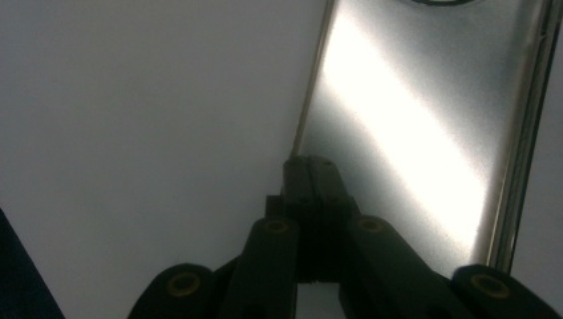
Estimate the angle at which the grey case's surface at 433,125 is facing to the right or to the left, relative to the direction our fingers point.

9 degrees to the left

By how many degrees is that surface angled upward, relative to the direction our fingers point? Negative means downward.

22

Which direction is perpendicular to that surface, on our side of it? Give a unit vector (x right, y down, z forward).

[-0.13, -0.06, -0.99]

